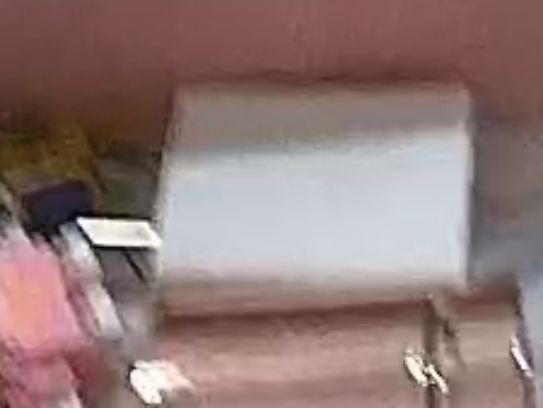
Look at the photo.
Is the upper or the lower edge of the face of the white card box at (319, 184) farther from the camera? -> upper
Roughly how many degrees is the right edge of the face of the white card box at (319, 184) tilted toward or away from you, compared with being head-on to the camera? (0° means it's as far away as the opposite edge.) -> toward by 9 deg
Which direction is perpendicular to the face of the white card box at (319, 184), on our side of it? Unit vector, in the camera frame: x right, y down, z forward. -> [-0.15, -0.55, -0.82]
